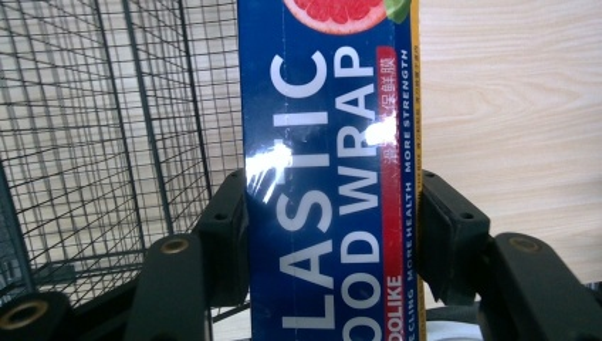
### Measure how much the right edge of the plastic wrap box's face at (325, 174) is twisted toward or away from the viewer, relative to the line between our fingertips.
3° toward the viewer

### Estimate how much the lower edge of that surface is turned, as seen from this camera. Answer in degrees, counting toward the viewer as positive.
-4

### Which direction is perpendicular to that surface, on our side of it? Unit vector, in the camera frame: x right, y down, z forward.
x=-0.05, y=0.06, z=-1.00

